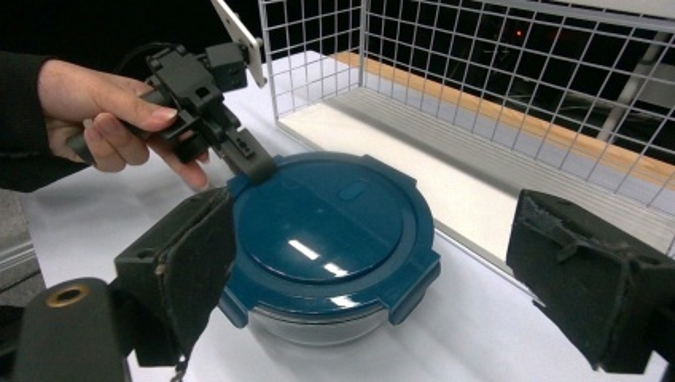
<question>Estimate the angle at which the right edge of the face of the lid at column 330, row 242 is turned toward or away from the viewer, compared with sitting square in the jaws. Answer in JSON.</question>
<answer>{"direction": "none", "degrees": 0}</answer>
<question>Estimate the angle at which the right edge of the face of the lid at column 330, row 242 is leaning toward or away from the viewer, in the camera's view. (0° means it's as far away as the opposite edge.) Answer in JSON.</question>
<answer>{"direction": "toward", "degrees": 1}</answer>
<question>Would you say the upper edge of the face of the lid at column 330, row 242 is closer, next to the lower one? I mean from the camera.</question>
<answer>no</answer>
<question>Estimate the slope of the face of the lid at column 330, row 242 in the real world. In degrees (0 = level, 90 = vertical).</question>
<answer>1 deg</answer>
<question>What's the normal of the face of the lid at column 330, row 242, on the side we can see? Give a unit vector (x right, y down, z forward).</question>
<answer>x=0.01, y=-0.75, z=-0.66</answer>
